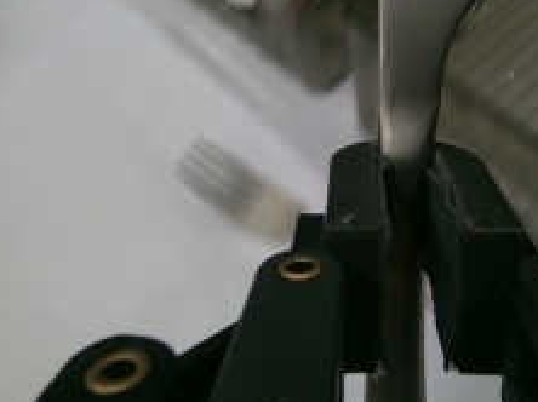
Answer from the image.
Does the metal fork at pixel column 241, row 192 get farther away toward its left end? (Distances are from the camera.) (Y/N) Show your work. Ends: left column 182, row 155; right column 298, row 228
Axis, right to left (right, down, forward): (-0.75, -0.47, 0.47)
Result: Y
